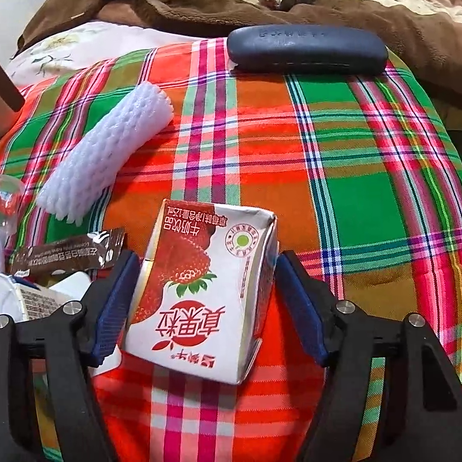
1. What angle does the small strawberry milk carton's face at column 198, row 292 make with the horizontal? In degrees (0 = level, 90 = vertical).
4 degrees.
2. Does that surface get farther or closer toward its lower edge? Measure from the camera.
Closer.
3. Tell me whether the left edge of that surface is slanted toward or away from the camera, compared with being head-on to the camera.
Away.
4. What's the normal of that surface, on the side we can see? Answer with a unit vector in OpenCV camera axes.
[-0.18, -0.36, -0.92]
